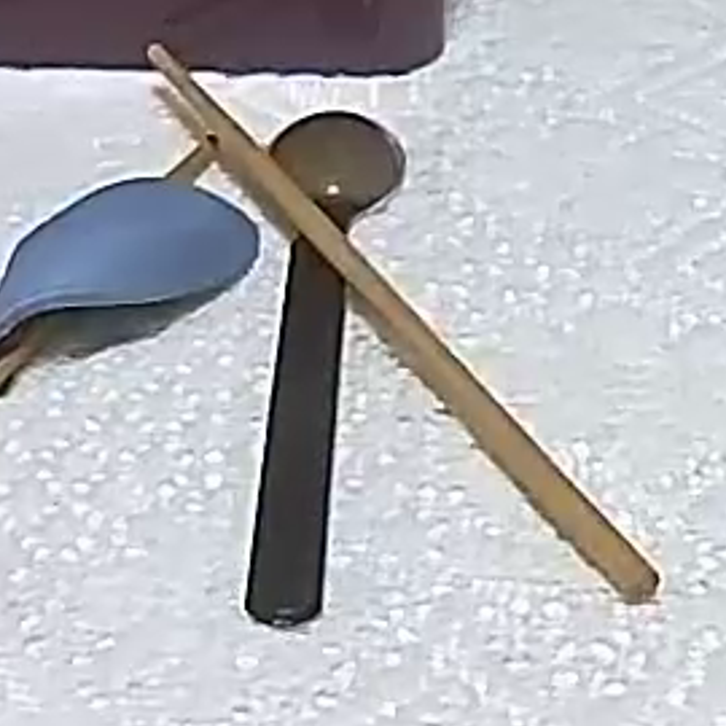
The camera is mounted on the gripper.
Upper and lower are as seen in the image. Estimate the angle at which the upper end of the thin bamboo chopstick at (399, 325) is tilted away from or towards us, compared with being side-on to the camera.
Away by 47 degrees.
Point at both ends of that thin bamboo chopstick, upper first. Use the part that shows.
(148, 49) and (653, 597)
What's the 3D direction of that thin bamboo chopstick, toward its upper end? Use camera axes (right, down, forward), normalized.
x=-0.47, y=-0.54, z=0.69
